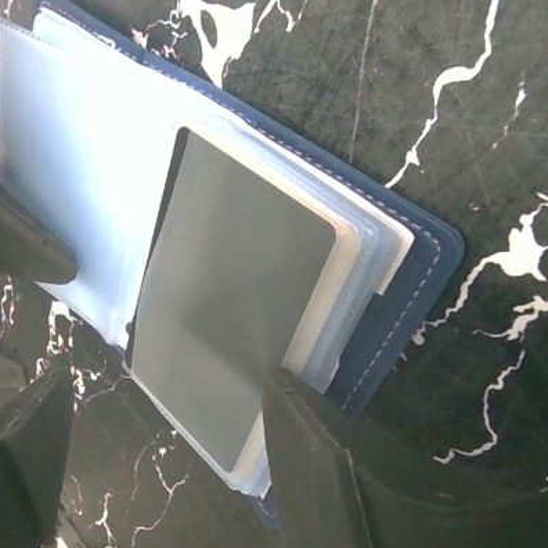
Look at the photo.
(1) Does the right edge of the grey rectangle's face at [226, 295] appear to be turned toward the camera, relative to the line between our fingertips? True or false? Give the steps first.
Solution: Normal (right, down, forward): x=-0.64, y=0.22, z=-0.74
Line between the fingertips: x=0.98, y=0.00, z=0.18
Result: true
